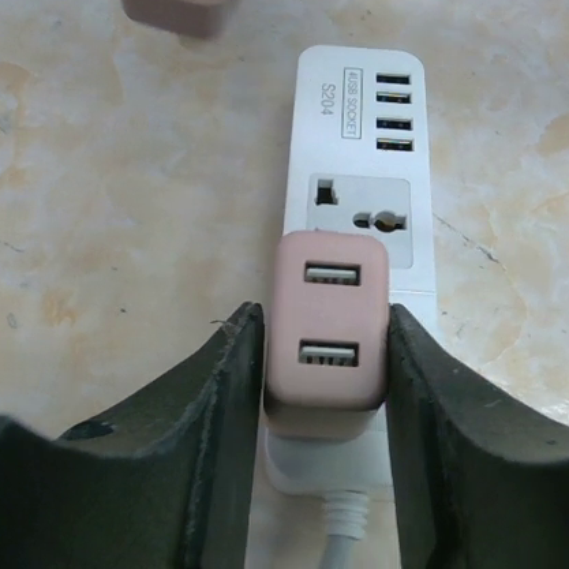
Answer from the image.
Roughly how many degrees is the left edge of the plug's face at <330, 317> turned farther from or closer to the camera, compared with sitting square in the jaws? closer by 3 degrees
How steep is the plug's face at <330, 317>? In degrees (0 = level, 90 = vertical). 4 degrees
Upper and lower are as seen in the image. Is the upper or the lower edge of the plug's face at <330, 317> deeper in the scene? upper
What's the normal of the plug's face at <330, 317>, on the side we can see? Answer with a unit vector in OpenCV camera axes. [0.00, -0.35, -0.94]
